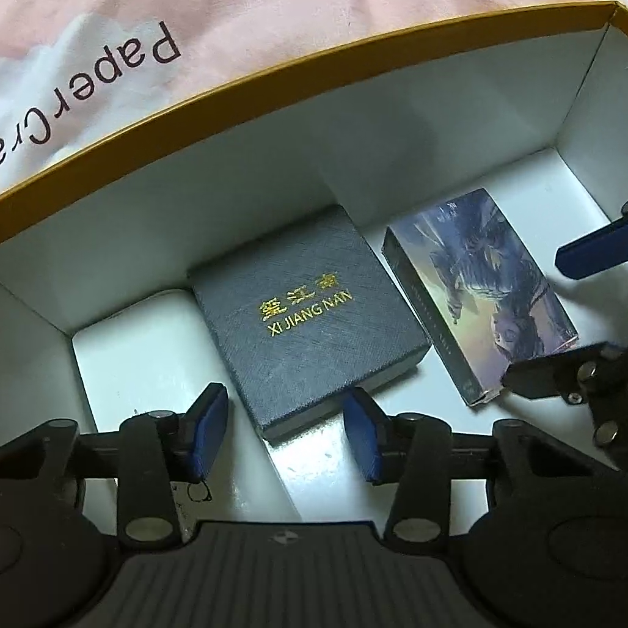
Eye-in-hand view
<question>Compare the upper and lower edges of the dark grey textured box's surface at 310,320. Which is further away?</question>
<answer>The upper edge</answer>
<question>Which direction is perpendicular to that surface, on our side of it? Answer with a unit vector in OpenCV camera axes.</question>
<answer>(0.01, -0.36, -0.93)</answer>
